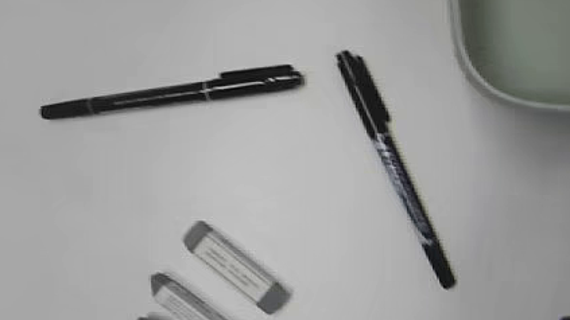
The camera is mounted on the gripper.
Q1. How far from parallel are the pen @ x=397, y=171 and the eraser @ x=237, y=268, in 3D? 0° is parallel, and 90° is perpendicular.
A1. 26 degrees.

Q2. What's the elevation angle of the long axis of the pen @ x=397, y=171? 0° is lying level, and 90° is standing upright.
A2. 0 degrees.

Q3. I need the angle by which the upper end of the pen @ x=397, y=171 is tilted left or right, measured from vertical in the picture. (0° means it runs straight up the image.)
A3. Left by 24 degrees.

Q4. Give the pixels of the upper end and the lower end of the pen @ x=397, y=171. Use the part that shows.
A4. x=344, y=51 and x=449, y=288

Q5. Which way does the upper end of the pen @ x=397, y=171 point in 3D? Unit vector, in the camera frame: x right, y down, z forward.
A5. (-0.41, -0.91, 0.09)

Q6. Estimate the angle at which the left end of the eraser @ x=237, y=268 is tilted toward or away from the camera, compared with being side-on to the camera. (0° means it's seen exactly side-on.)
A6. Away by 7 degrees.

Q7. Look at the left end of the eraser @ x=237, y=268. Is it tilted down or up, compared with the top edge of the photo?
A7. Up.

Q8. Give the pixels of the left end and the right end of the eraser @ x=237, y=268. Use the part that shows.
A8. x=191, y=229 and x=282, y=306

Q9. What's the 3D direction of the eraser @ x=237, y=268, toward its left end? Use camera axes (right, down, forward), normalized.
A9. (-0.75, -0.64, 0.18)

